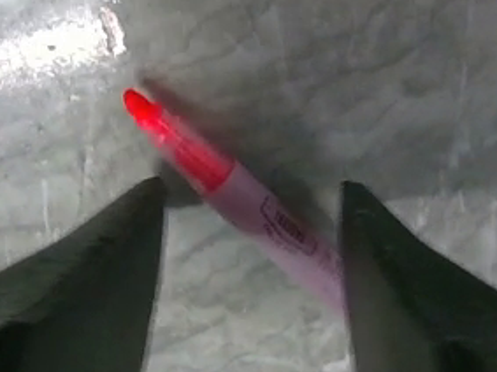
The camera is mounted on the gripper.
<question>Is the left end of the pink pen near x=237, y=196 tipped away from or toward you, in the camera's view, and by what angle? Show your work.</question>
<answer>Ends: left x=123, y=93; right x=353, y=299
Axis, right to left (right, down, forward): [-0.66, -0.61, -0.44]
Result: 27° toward me</answer>
